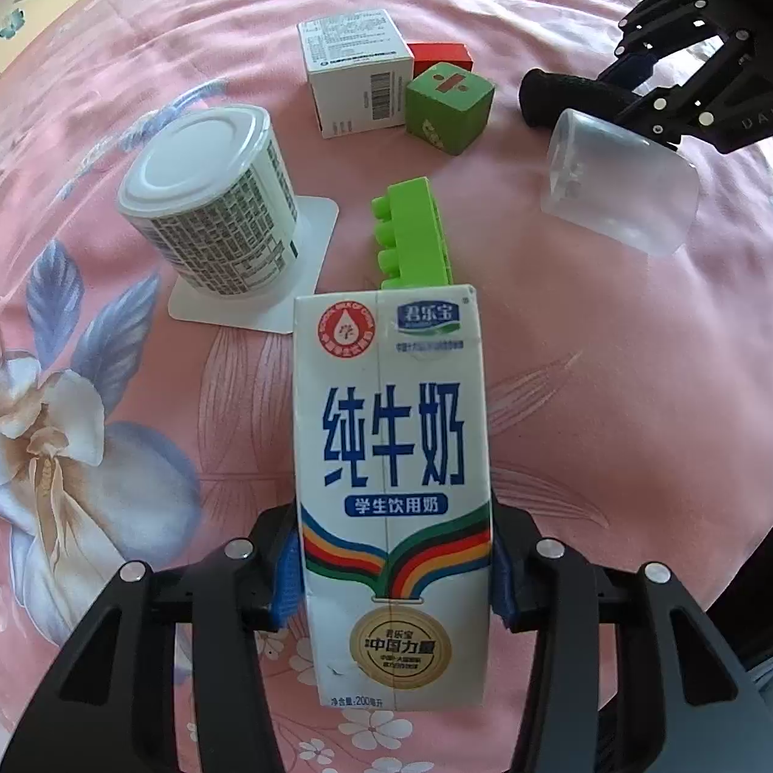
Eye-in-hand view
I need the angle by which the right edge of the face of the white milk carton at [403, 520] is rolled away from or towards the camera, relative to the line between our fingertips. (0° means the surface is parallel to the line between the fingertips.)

towards by 4 degrees

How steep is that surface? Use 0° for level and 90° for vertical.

3 degrees

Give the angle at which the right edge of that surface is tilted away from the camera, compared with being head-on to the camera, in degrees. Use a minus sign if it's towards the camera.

-2

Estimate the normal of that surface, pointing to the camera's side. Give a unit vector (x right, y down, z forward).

x=-0.08, y=-0.14, z=-0.99

